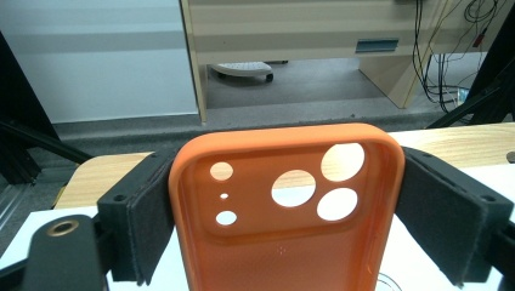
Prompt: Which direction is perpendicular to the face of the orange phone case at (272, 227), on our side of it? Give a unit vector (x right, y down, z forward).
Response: [0.08, 0.44, -0.90]

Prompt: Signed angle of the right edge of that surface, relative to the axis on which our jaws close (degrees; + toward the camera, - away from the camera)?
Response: -5

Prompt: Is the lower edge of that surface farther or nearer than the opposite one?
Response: Farther.

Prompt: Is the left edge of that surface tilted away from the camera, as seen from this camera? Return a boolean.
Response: False

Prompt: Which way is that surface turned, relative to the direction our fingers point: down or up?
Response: Down.

